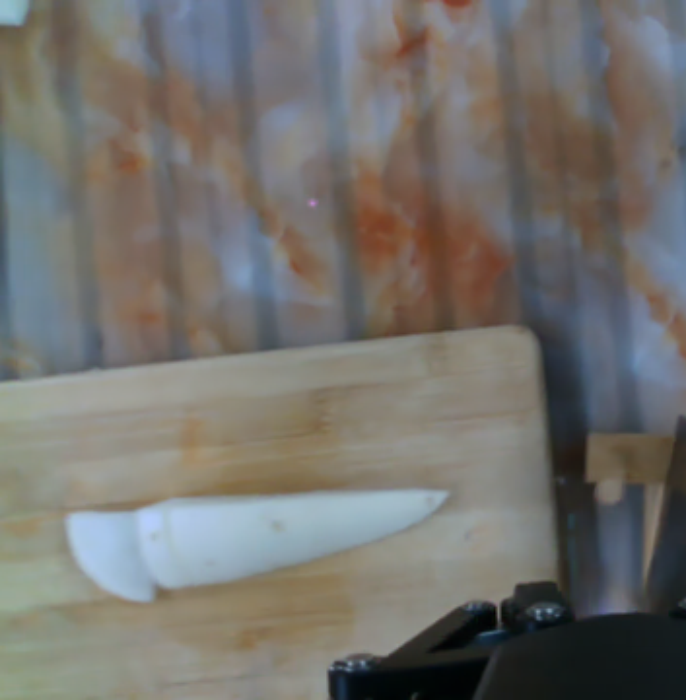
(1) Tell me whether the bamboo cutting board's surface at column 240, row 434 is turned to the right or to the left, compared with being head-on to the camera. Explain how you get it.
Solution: Normal (right, down, forward): [-0.31, -0.04, -0.95]
Result: to the left
